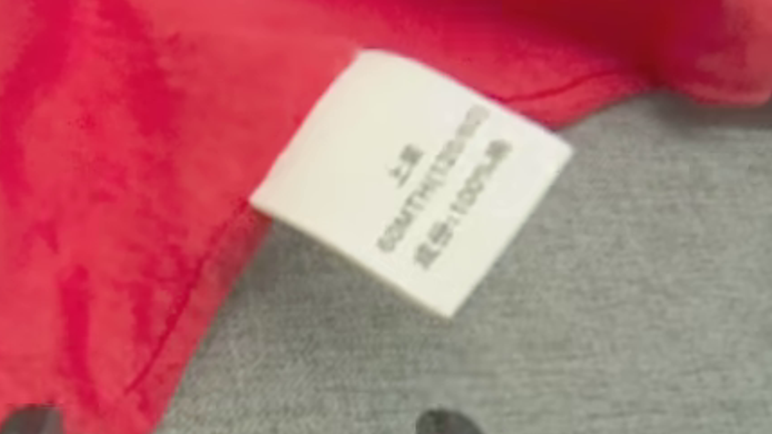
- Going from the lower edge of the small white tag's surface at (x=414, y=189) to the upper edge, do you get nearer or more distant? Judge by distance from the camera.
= more distant
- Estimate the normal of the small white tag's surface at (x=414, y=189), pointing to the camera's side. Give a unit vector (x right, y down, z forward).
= x=-0.12, y=-0.41, z=-0.90
